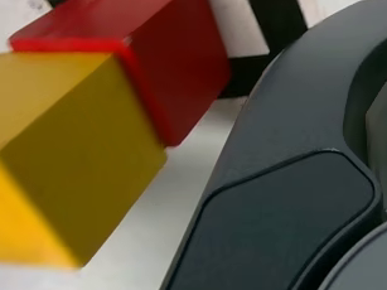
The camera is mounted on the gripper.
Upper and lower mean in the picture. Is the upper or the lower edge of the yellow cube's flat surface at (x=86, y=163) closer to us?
the upper edge
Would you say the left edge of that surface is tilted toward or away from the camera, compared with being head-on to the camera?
toward the camera
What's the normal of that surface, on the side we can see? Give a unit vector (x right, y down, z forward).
(0.81, 0.09, -0.58)
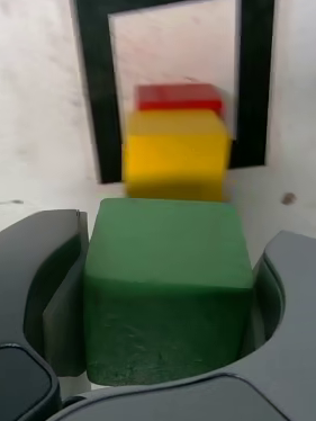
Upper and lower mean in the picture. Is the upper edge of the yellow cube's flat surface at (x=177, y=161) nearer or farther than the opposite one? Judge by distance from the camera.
nearer
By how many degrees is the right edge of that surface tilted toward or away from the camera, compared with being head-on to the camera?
7 deg away from the camera
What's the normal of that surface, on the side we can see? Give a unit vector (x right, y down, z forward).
(0.07, 0.41, -0.91)
